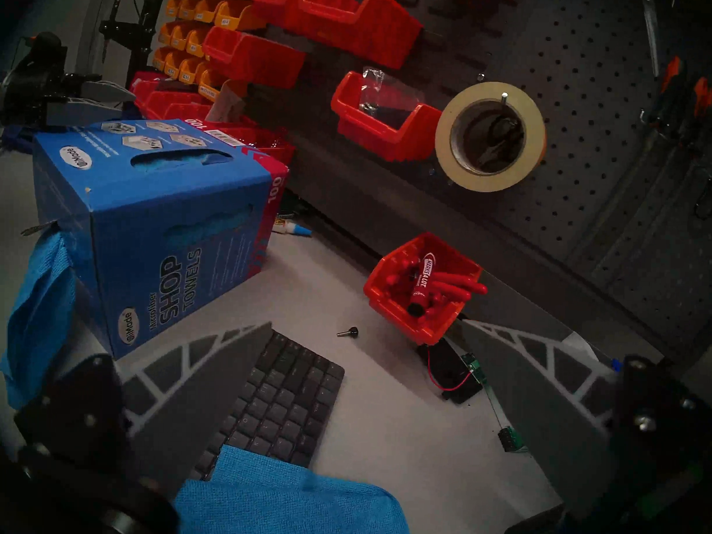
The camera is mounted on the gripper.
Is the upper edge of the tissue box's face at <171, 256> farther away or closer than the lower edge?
Closer

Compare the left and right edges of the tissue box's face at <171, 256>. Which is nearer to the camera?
Left

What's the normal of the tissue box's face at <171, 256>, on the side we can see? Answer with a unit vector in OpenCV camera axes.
(0.83, 0.52, -0.17)

